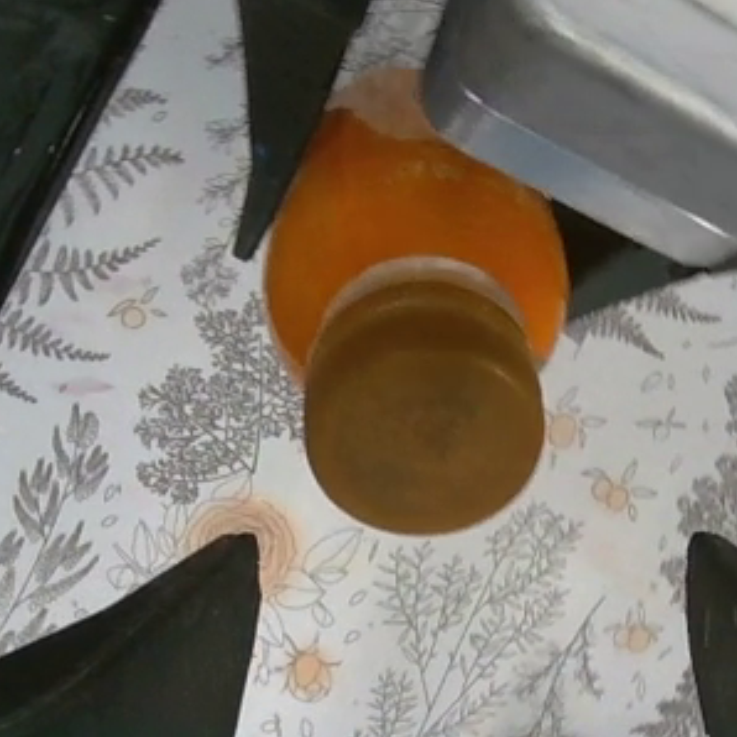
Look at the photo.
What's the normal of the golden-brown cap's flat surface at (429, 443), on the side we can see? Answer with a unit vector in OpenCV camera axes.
[0.05, 0.37, -0.93]

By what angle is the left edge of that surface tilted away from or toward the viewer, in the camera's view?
Toward by 7 degrees

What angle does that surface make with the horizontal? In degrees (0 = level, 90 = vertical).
17 degrees

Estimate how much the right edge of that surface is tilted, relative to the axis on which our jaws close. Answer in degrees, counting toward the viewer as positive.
-9

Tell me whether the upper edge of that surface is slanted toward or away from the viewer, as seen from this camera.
Toward

